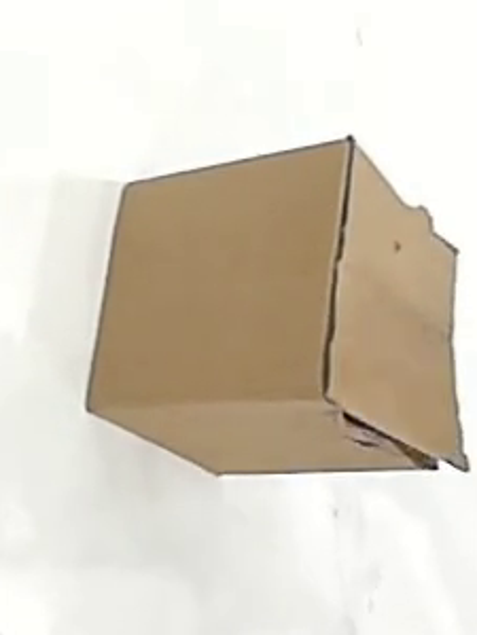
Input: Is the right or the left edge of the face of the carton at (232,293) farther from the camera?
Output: The left edge.
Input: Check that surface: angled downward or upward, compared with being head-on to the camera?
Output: Upward.
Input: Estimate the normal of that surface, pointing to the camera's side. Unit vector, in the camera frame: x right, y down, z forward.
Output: (-0.48, -0.36, -0.80)
